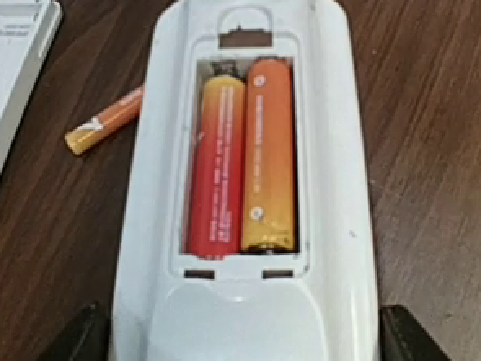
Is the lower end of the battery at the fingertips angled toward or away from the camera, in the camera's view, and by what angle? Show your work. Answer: Ends: lower [269, 252]; upper [271, 59]
Axis, upper to lower (right, down, forward): x=-0.04, y=0.89, z=-0.46
Result: 31 deg toward
